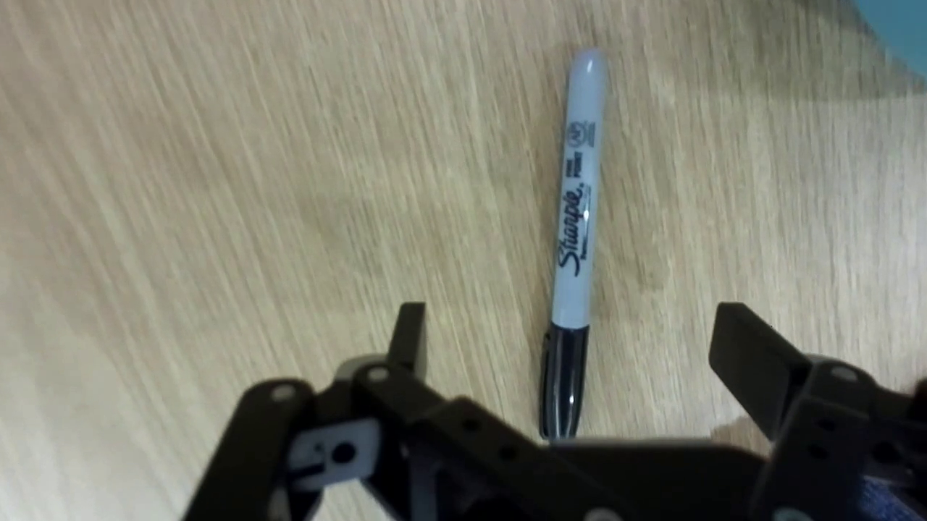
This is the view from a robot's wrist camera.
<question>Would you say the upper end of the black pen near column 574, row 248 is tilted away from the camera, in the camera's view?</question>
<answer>No</answer>
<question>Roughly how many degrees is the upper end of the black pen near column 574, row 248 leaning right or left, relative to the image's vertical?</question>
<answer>4 degrees right</answer>
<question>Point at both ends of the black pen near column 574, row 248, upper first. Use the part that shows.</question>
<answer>column 589, row 49 and column 560, row 440</answer>
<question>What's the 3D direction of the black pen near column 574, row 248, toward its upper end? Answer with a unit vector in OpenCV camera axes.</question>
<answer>(0.02, -0.97, -0.25)</answer>
